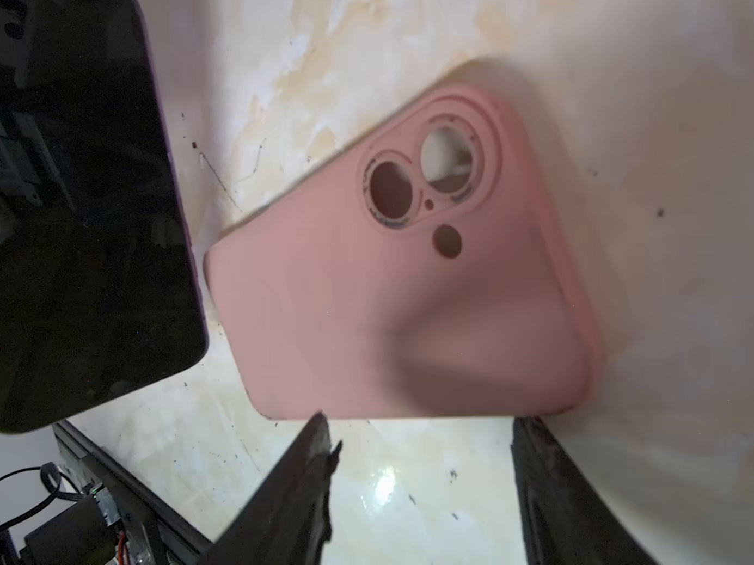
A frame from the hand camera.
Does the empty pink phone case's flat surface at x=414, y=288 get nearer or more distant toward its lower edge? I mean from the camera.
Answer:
More distant.
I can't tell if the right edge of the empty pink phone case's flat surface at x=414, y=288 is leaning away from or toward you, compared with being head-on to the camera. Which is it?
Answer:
Toward.
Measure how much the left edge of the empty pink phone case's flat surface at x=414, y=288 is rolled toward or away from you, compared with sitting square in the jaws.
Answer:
Away by 33 degrees.
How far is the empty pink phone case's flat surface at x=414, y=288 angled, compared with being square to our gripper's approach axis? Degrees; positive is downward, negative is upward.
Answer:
-11
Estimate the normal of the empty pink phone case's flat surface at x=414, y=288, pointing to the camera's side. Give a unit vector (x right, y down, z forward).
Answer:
x=-0.63, y=0.34, z=-0.70
